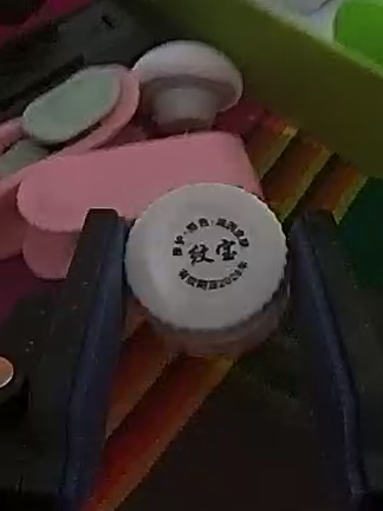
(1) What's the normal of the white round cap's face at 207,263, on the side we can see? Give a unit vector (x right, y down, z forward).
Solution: [-0.09, -0.33, -0.94]
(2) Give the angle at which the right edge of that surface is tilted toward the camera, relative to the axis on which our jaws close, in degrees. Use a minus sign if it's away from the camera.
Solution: 5
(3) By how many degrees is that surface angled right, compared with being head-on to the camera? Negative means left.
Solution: -4
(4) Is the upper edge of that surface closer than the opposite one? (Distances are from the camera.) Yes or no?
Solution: no
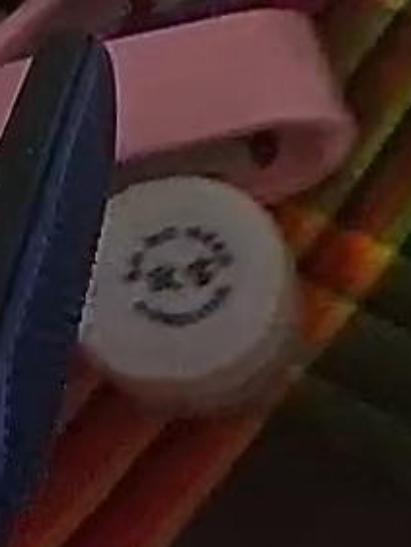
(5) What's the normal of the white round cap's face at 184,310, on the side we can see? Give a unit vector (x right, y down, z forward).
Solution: [-0.21, -0.36, -0.91]
